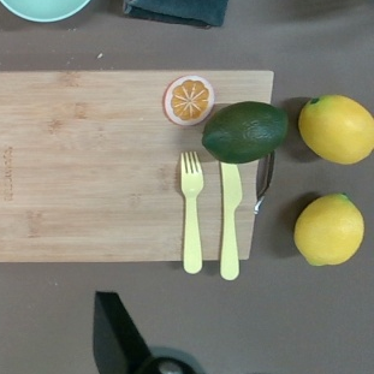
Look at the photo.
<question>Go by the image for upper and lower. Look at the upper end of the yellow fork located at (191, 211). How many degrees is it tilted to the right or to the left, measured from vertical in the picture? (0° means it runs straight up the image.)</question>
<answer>Left by 1°</answer>
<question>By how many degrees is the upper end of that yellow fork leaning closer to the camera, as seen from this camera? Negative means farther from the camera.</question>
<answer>28</answer>
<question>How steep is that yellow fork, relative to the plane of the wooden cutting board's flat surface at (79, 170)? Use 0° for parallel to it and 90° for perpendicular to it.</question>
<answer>3°</answer>
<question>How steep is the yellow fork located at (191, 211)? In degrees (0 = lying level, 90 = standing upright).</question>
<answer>3°</answer>
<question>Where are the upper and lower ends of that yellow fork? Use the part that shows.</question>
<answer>(191, 152) and (192, 273)</answer>
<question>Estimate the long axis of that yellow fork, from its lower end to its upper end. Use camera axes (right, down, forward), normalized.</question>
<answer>x=0.01, y=-0.91, z=-0.42</answer>
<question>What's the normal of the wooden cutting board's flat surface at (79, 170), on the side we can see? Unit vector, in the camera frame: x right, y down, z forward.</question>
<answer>x=0.34, y=0.34, z=-0.88</answer>
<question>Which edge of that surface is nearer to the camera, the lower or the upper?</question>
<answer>Upper</answer>
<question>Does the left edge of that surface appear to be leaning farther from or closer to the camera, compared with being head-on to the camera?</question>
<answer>Closer</answer>
